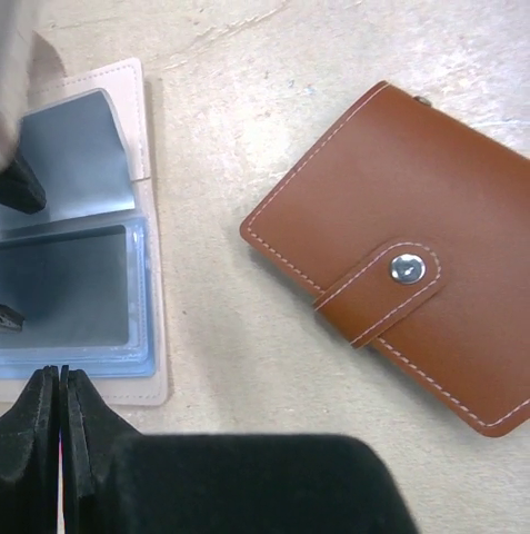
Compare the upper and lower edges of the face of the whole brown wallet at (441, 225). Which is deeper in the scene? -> The upper edge.
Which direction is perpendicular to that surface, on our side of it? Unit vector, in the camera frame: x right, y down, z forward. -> (-0.10, -0.12, -0.99)
